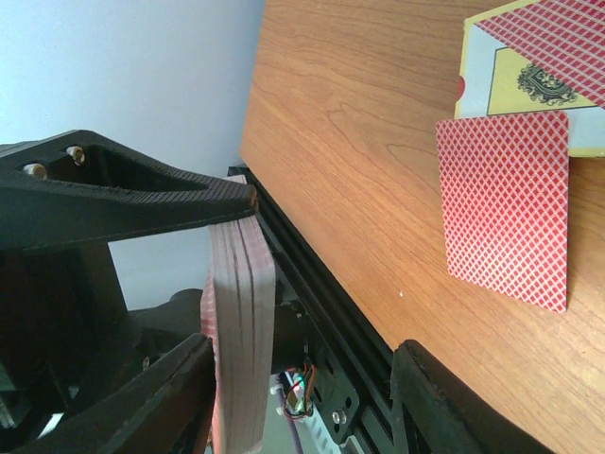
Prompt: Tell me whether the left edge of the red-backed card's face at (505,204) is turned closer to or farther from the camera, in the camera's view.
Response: farther from the camera

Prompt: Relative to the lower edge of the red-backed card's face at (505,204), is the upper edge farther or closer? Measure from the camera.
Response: closer

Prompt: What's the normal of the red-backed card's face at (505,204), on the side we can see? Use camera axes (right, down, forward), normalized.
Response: [-0.86, 0.30, -0.42]

